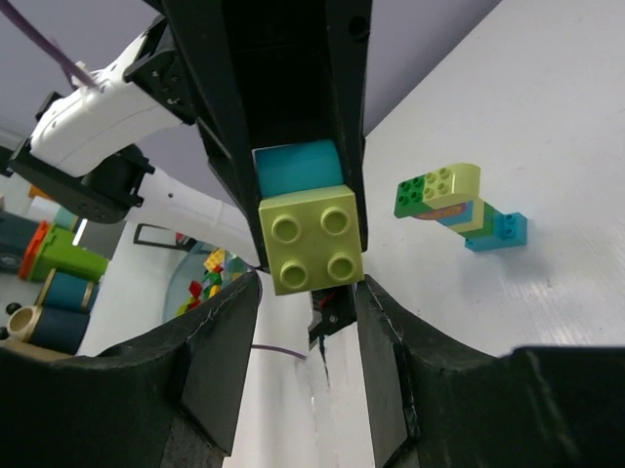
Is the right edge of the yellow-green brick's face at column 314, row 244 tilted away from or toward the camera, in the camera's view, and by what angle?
0 degrees
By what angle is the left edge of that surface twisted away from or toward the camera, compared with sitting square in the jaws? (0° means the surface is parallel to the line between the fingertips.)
Toward by 1 degree
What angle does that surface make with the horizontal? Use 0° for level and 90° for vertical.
66 degrees
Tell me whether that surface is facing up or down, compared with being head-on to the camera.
Down
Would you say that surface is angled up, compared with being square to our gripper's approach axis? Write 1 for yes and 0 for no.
1
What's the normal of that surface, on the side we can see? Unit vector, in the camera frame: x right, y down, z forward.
[-0.01, 0.21, -0.98]
